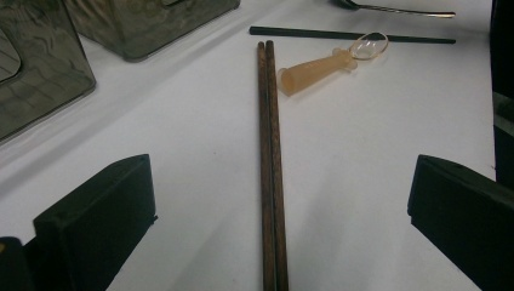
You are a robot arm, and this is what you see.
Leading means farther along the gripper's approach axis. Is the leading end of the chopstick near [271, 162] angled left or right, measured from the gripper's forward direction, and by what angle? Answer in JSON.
{"direction": "left", "degrees": 1}

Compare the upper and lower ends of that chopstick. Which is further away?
upper

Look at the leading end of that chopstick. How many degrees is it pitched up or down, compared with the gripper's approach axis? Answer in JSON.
{"direction": "up", "degrees": 33}

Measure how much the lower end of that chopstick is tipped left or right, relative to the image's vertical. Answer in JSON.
{"direction": "right", "degrees": 3}

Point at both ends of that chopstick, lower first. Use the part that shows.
[277, 290] and [265, 40]

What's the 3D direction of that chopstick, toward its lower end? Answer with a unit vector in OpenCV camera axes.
[0.00, 0.78, -0.62]

